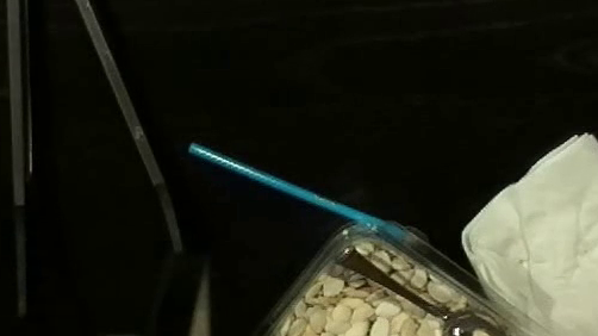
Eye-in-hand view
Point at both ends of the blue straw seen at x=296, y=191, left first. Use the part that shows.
x=189, y=148 and x=404, y=236

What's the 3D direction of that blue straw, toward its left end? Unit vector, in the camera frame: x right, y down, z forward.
[-0.92, -0.38, -0.10]

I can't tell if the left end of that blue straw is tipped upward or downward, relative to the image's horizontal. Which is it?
Upward

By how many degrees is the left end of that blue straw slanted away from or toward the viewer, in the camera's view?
Toward the viewer by 6 deg

